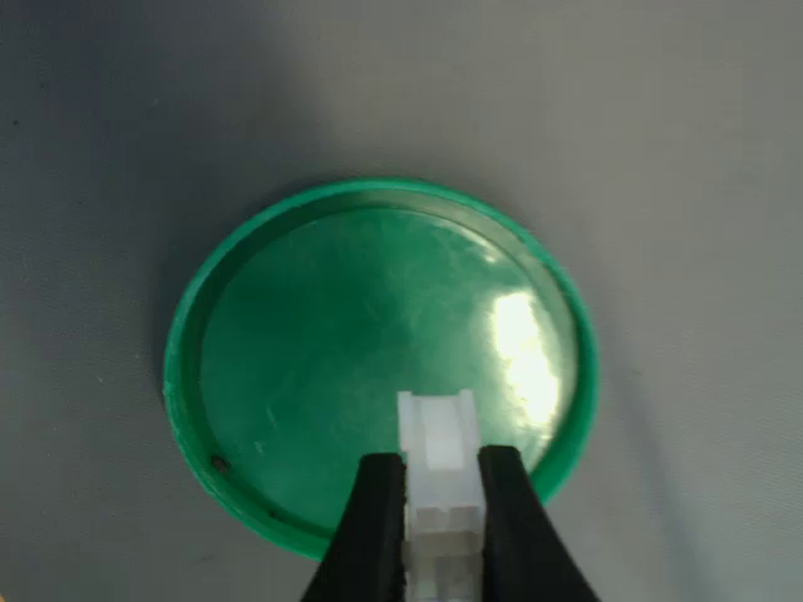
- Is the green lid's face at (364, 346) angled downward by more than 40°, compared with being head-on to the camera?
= Nope
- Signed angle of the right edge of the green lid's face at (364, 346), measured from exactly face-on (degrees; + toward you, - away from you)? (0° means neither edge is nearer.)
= -1
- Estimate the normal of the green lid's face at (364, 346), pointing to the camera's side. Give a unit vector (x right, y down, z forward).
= (0.05, 0.36, -0.93)
